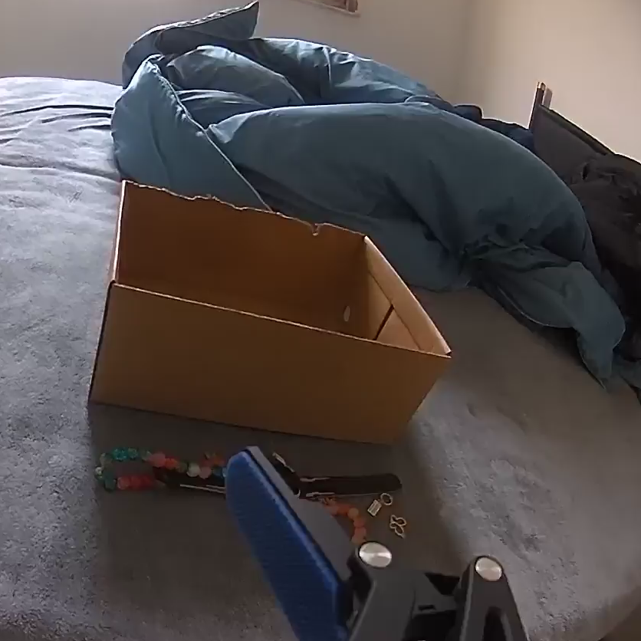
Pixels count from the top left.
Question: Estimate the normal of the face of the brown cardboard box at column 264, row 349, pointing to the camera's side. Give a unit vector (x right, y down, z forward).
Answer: [0.26, 0.60, -0.76]

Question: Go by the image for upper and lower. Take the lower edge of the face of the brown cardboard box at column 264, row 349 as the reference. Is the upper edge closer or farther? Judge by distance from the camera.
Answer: closer

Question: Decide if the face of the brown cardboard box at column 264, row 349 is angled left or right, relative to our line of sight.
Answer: right

